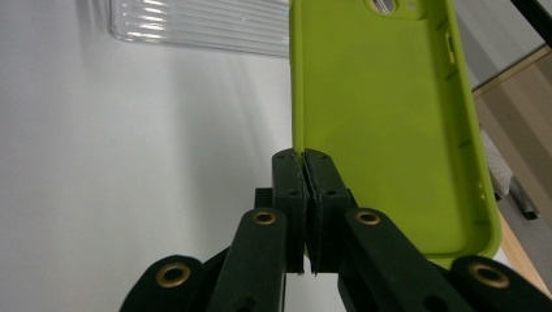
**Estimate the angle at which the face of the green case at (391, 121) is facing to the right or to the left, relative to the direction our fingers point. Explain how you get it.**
Normal (right, down, forward): x=0.05, y=-0.26, z=-0.97
Fingers: x=-0.01, y=-0.31, z=0.95
Result: 2 degrees right

